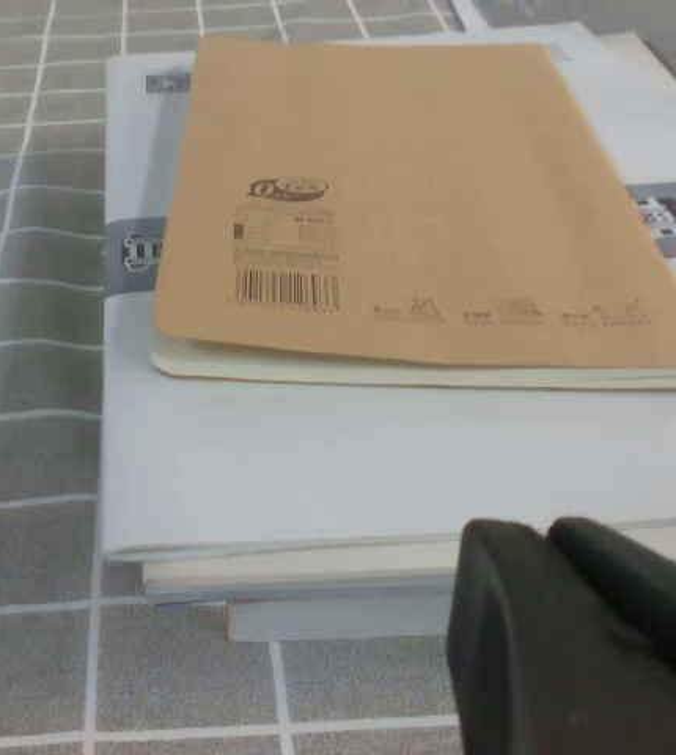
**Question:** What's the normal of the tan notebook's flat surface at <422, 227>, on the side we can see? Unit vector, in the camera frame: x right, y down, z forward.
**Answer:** x=0.11, y=-0.76, z=-0.63

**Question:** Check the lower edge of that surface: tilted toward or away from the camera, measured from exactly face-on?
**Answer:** Toward.

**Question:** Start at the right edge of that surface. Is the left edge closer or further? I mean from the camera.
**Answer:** Closer.

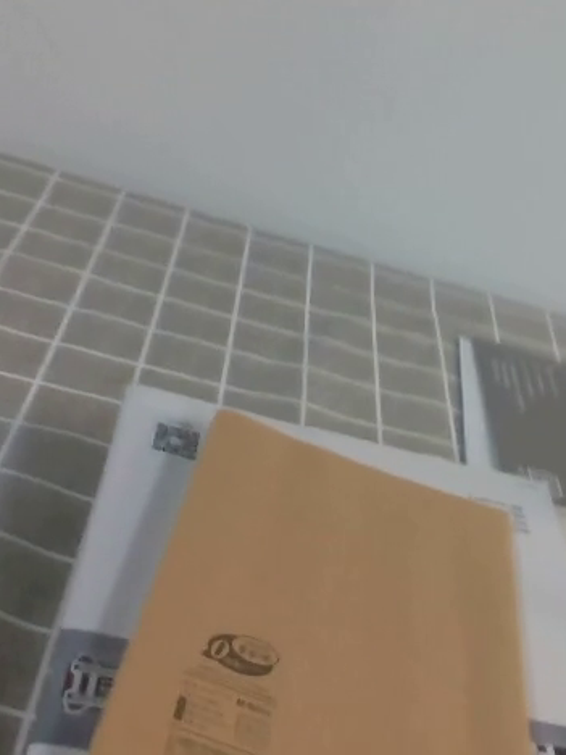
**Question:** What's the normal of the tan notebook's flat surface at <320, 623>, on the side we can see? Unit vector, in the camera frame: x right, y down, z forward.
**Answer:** x=0.32, y=-0.78, z=-0.54

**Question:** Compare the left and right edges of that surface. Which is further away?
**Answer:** Right.

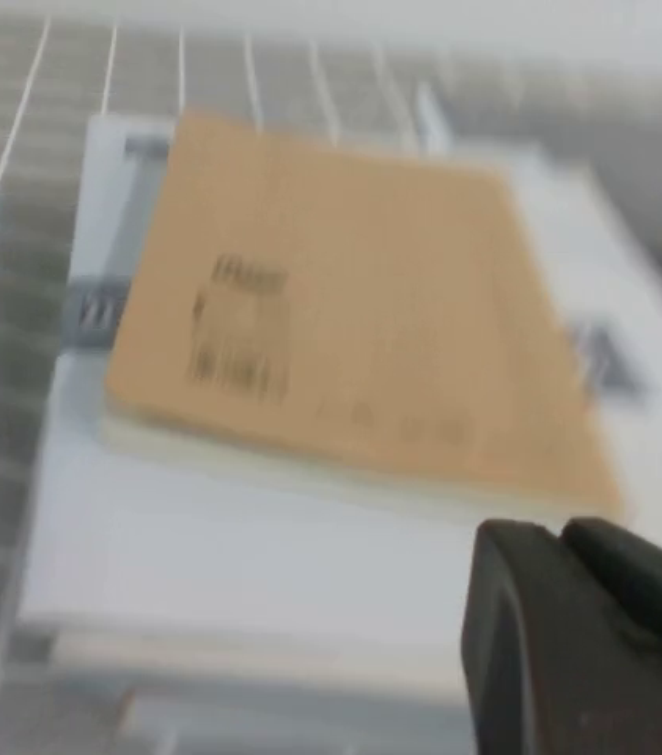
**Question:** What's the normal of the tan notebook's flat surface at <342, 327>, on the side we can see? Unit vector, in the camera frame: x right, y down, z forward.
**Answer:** x=0.26, y=-0.78, z=-0.57

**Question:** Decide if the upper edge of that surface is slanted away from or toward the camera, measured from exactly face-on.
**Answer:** Away.

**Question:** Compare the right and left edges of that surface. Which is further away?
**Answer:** Right.

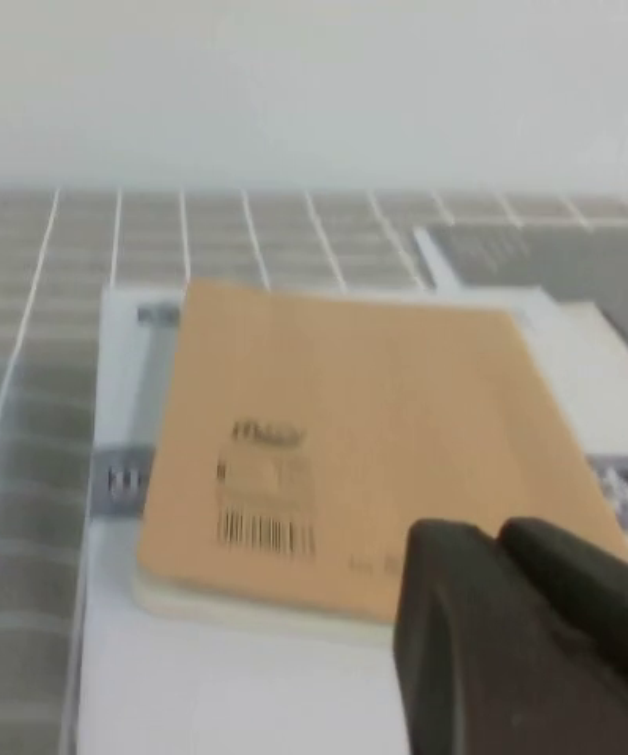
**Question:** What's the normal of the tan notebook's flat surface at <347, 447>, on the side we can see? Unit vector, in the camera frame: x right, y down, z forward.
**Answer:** x=0.16, y=-0.87, z=-0.47

